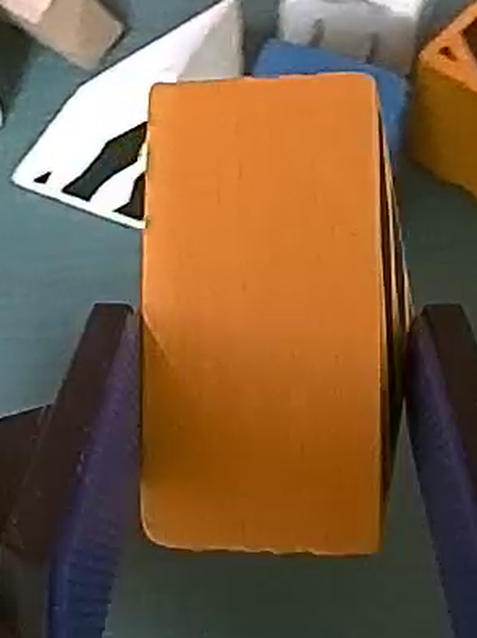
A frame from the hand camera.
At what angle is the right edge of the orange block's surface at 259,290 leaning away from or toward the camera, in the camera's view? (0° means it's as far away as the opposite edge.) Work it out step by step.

Normal (right, down, forward): x=-0.38, y=0.03, z=-0.93
Result: 21° toward

